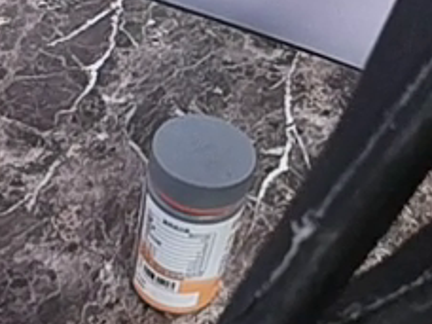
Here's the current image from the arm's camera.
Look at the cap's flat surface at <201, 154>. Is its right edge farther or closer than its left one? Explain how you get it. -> Normal (right, down, forward): (0.19, -0.69, -0.69)
Result: Farther
